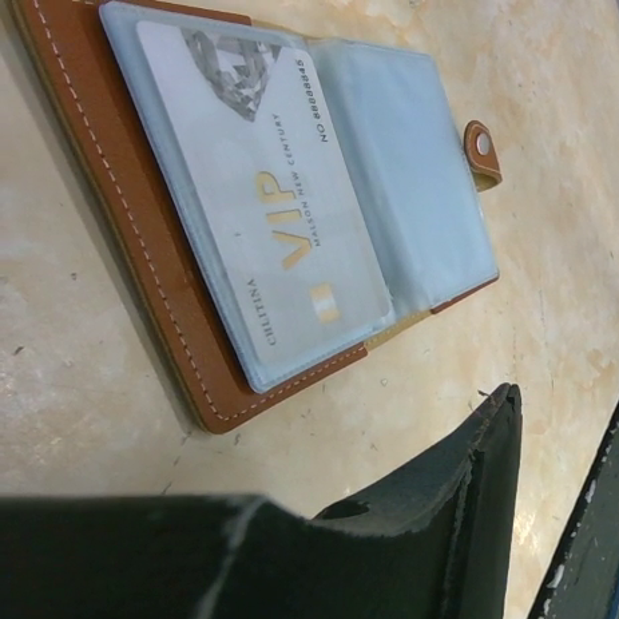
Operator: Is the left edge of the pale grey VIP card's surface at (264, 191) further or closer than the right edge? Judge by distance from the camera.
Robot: Closer.
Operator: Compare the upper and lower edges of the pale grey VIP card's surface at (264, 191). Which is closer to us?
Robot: Lower.
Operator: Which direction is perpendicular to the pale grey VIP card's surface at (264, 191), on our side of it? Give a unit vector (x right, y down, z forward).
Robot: (0.66, -0.14, -0.73)
